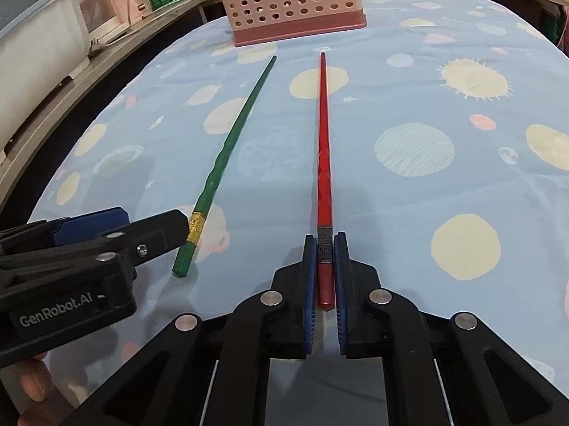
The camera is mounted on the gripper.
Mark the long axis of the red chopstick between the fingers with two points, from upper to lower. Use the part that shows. (322, 53) and (326, 310)
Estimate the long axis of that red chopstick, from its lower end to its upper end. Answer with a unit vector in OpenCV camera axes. [0.08, -0.82, 0.56]
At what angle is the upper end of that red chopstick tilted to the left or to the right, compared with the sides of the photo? left by 1°
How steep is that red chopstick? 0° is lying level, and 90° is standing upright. 1°
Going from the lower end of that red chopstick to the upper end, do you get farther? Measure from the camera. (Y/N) Y
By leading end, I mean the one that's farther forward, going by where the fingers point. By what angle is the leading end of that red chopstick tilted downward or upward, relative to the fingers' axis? up by 33°
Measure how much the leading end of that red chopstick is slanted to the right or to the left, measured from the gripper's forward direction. left by 1°
